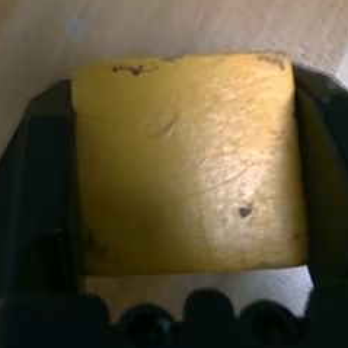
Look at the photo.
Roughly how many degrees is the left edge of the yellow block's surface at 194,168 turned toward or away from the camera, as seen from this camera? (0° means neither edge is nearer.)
Toward the camera by 4 degrees.
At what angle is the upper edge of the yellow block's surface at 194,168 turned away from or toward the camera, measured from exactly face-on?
Toward the camera by 2 degrees.
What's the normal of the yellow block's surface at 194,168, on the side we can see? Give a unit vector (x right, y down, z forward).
[0.04, 0.04, -1.00]
